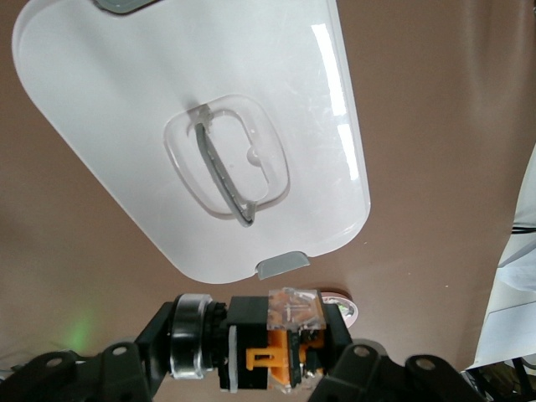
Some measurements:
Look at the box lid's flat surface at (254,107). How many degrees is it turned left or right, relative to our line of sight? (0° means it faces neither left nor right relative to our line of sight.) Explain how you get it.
Normal (right, down, forward): x=0.12, y=0.64, z=-0.76
Result: Right by 5 deg
